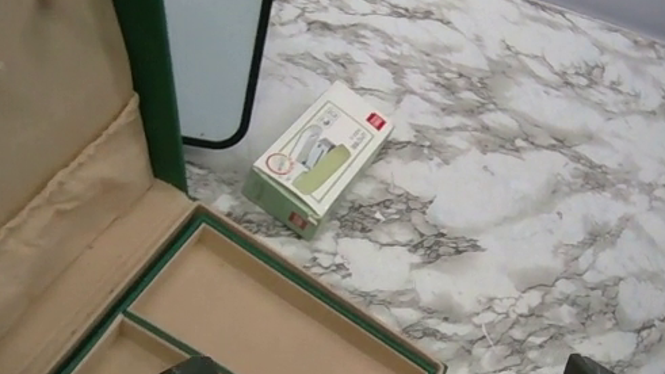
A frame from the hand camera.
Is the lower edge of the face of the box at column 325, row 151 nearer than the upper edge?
yes
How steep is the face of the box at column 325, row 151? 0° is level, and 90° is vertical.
0 deg
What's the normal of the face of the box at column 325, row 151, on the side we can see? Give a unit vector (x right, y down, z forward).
x=0.34, y=-0.53, z=-0.77
